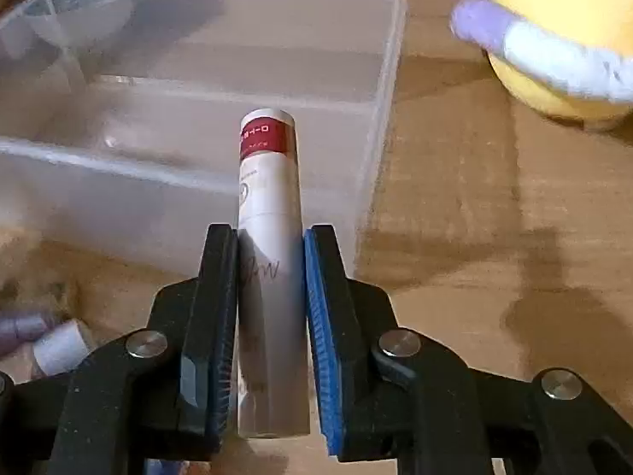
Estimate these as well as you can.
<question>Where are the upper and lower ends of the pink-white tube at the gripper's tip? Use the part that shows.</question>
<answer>(265, 108) and (277, 436)</answer>
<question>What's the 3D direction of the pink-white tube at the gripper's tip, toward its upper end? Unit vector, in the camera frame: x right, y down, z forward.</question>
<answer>x=-0.08, y=-0.89, z=0.44</answer>
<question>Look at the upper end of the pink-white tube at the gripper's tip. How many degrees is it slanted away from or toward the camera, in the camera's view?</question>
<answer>25° away</answer>
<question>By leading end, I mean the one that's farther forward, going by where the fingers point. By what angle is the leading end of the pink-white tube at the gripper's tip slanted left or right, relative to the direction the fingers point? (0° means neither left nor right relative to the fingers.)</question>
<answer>2° left</answer>
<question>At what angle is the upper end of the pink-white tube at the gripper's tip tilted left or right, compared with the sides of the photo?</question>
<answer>2° left</answer>
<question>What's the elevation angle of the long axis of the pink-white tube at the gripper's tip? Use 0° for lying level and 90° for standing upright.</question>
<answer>13°</answer>
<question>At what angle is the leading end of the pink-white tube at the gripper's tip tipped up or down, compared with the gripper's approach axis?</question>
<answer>35° up</answer>
